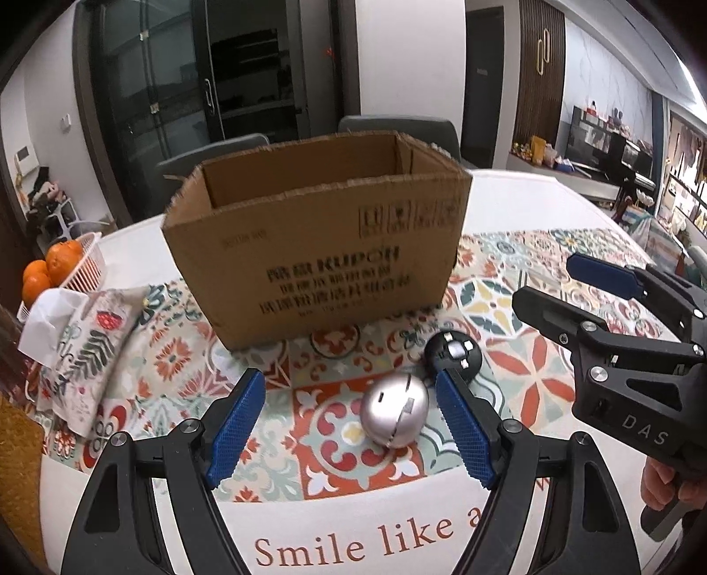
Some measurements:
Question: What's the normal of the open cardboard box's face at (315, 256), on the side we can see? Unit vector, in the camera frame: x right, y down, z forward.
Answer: x=0.24, y=0.68, z=-0.69

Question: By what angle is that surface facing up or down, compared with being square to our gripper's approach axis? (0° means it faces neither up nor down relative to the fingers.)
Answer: down by 32 degrees

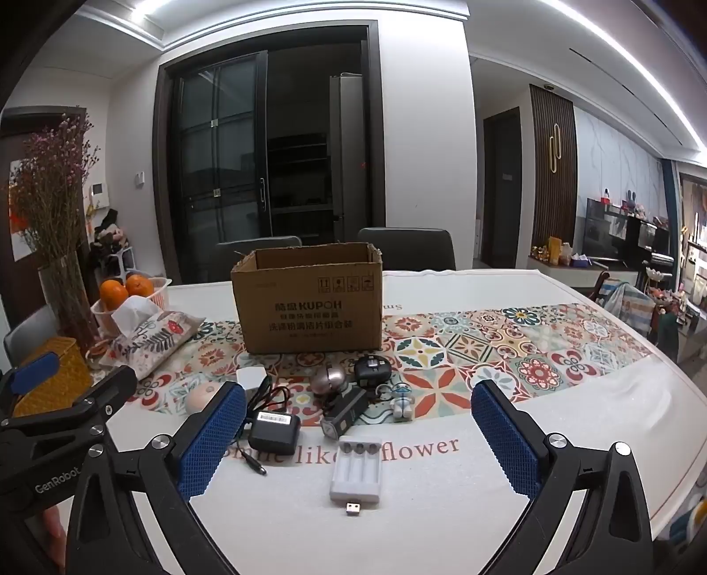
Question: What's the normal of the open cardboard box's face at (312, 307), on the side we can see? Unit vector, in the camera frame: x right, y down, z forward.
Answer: x=0.08, y=0.37, z=-0.92

